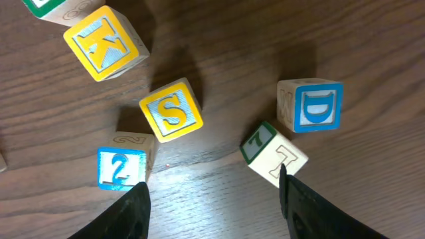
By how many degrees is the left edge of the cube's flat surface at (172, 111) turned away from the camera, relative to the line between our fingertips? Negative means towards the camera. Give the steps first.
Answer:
Normal (right, down, forward): x=0.06, y=0.28, z=-0.96
Line between the fingertips: x=1.00, y=0.01, z=0.00
Result: -3
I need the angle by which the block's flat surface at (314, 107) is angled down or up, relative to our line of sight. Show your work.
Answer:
Normal (right, down, forward): x=0.06, y=0.28, z=-0.96
Result: 15 degrees down
